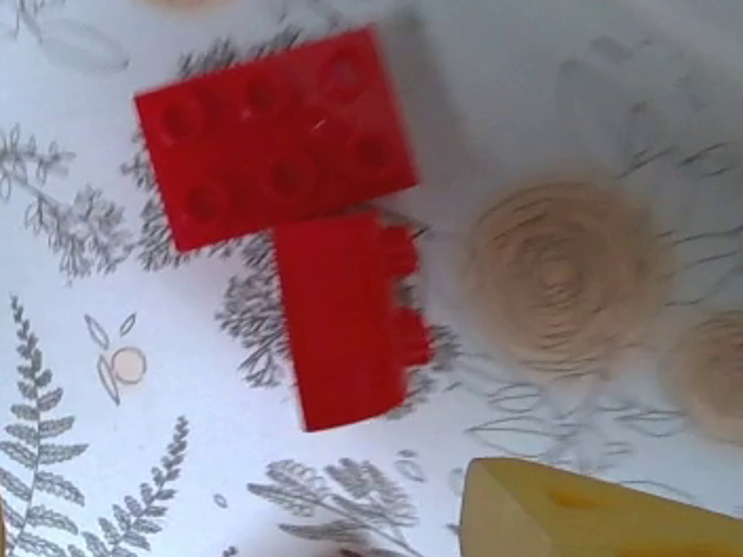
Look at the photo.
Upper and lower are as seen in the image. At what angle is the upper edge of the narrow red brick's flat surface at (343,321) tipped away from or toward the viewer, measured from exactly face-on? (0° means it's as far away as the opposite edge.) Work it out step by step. Normal (right, down, forward): x=0.08, y=0.02, z=-1.00
Result: 4 degrees toward
